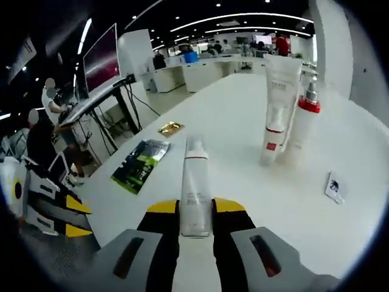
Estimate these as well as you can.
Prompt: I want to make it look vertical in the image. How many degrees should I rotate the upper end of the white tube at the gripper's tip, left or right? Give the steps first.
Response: Ends: upper (194, 137); lower (196, 236)
Result: turn it right by 1°

